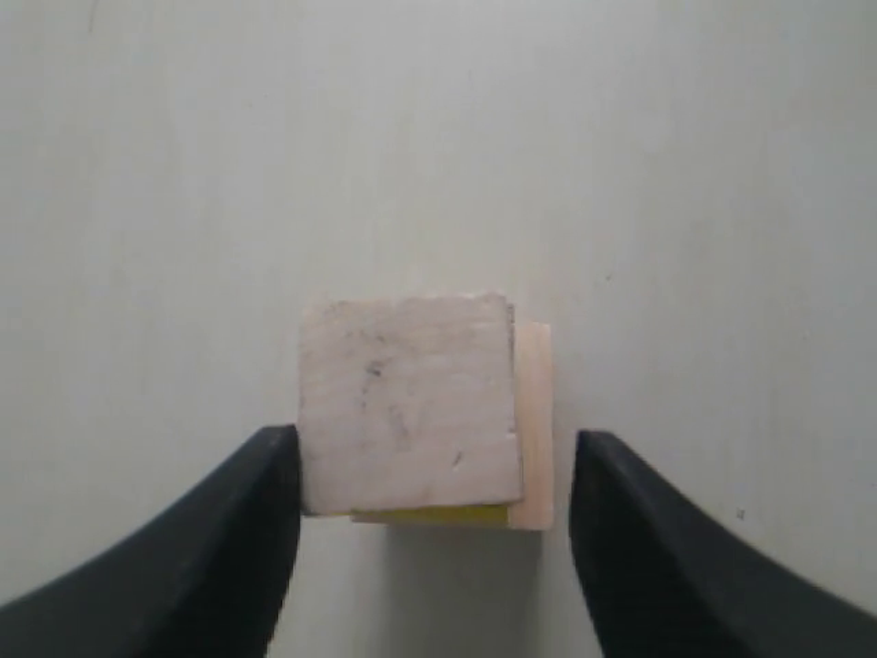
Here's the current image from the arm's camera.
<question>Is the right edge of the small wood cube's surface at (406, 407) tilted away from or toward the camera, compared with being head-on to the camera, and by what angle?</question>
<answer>toward the camera by 7°</answer>
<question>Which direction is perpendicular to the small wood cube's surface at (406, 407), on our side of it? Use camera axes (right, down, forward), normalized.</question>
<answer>(-0.07, -0.18, -0.98)</answer>
